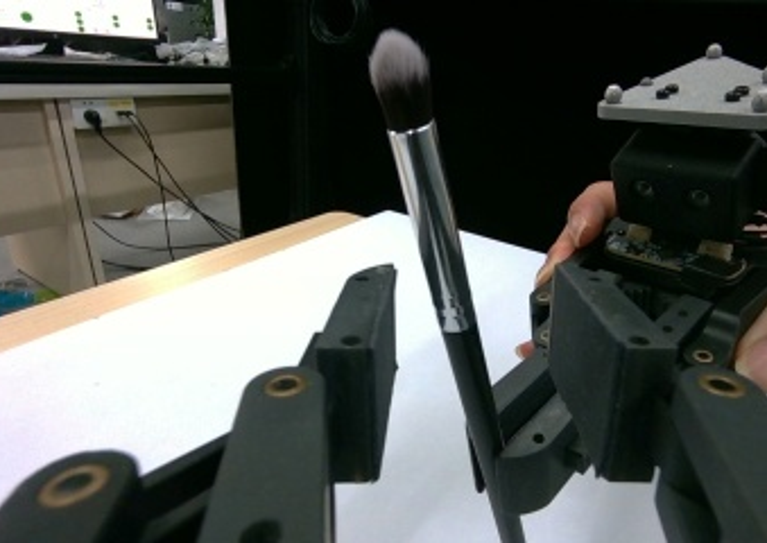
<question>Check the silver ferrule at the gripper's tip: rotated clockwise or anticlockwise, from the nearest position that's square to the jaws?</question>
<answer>anticlockwise</answer>
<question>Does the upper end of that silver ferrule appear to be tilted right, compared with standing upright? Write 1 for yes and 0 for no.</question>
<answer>0</answer>
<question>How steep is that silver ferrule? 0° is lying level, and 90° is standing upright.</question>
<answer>72 deg</answer>
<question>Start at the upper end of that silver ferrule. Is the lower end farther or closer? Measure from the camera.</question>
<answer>farther</answer>
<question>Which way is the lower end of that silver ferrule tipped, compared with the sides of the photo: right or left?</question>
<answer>right</answer>
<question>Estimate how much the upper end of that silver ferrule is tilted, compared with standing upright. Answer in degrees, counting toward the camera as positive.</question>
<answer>6</answer>
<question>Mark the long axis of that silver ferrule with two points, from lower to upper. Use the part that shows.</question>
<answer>(459, 331) and (414, 126)</answer>
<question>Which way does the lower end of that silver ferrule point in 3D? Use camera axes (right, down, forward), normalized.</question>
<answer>x=0.25, y=0.85, z=0.47</answer>
